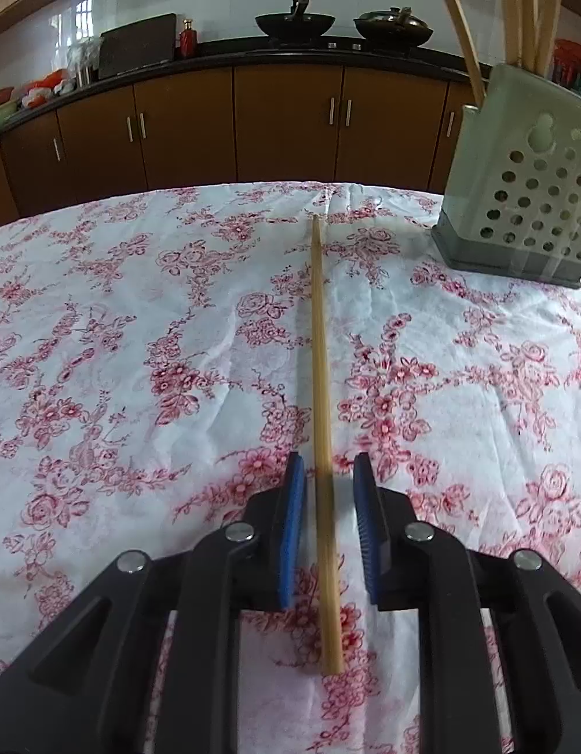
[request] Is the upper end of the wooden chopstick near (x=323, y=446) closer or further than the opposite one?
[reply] further
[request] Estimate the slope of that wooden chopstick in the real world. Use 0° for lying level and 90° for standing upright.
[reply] 0°
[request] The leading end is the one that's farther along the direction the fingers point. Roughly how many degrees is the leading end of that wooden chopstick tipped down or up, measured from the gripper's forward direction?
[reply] up by 37°
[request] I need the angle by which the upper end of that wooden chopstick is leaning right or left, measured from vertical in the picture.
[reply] left by 2°
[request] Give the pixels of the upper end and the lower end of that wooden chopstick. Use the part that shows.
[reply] (x=315, y=215) and (x=333, y=674)
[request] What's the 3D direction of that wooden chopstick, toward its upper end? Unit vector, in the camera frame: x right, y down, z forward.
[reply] [0.02, -0.79, 0.61]
